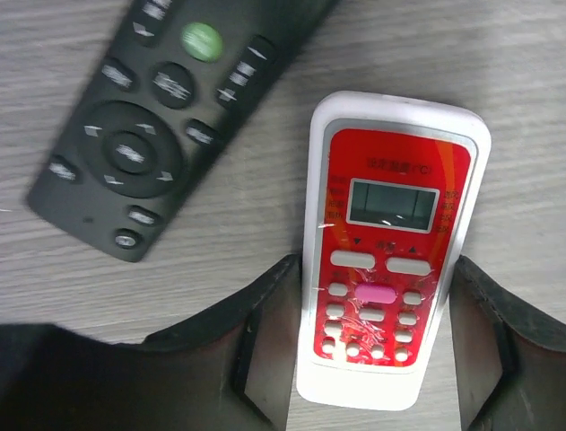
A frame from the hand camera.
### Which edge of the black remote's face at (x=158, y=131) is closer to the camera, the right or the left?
The right edge.

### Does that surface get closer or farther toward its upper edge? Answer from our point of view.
Closer.

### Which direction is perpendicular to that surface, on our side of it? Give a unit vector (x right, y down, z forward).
[-0.13, 0.50, -0.85]

